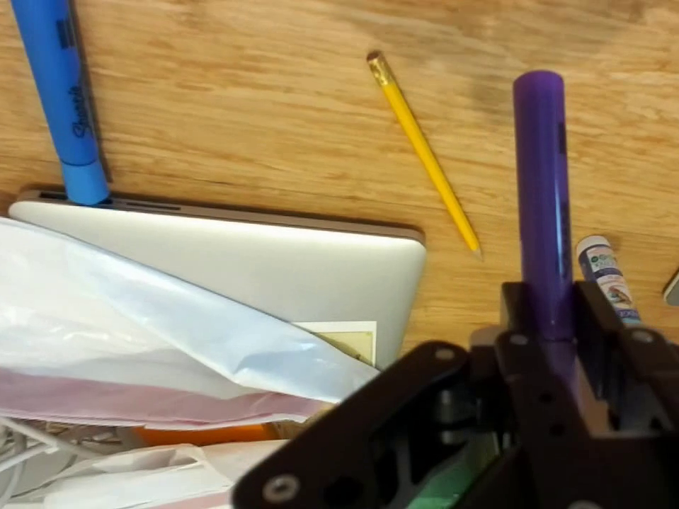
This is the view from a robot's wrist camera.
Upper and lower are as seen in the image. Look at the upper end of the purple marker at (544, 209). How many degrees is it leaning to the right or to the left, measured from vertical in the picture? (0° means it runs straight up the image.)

2° left

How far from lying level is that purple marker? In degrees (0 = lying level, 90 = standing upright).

50°

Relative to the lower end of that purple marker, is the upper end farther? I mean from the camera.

yes

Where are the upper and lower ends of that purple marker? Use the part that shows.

(539, 70) and (550, 341)

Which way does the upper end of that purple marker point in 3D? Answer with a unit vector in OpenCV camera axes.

[-0.01, -1.00, 0.08]

